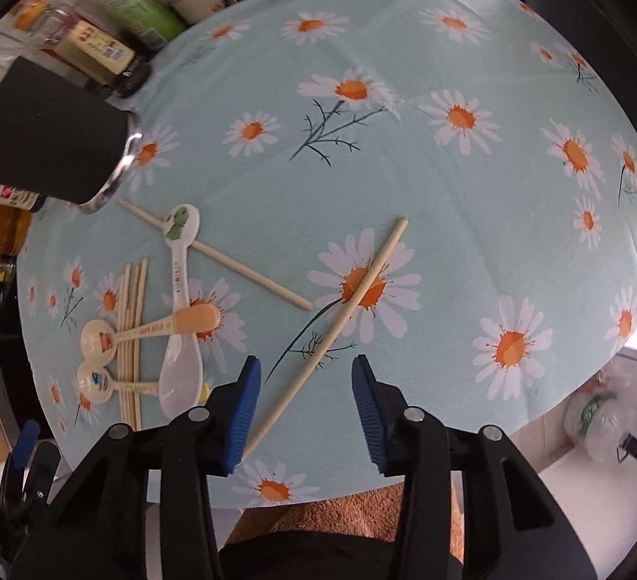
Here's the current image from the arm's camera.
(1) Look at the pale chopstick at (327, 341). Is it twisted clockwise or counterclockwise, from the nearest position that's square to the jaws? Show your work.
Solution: Ends: upper (406, 219); lower (241, 457)
Axis, lower to upper (right, down, forward): x=0.54, y=-0.84, z=-0.11
Fingers: x=-0.06, y=-0.23, z=0.97
Result: clockwise
